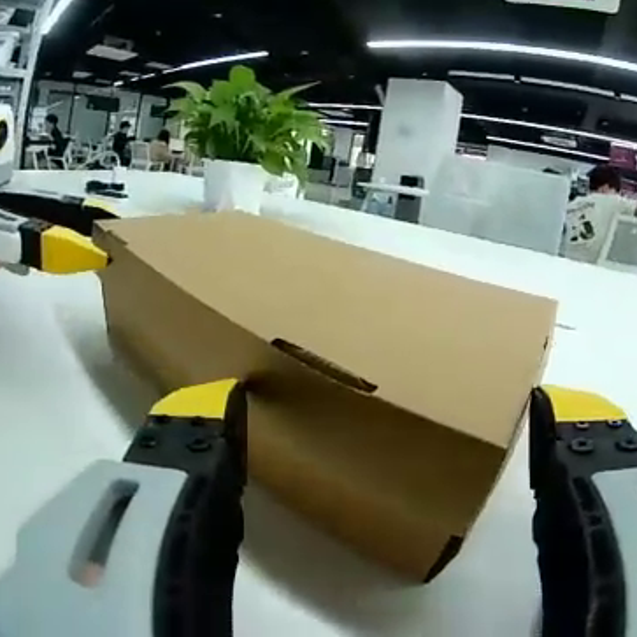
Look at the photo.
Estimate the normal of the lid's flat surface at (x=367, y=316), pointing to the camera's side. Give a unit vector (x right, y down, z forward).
(0.07, -0.89, -0.45)
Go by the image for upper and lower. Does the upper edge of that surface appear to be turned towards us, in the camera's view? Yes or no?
no
